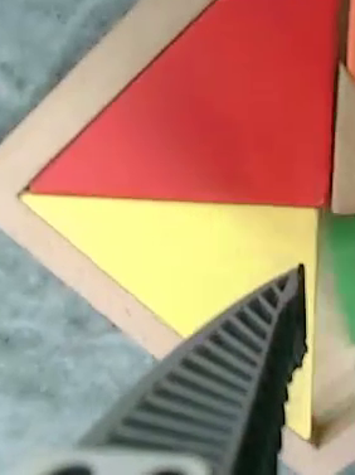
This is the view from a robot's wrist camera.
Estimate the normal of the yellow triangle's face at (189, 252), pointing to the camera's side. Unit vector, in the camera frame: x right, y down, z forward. (-0.25, 0.53, -0.81)
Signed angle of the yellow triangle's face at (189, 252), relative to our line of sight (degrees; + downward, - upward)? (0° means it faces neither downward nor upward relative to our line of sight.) 34
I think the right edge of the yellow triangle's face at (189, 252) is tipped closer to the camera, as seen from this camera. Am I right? Yes.
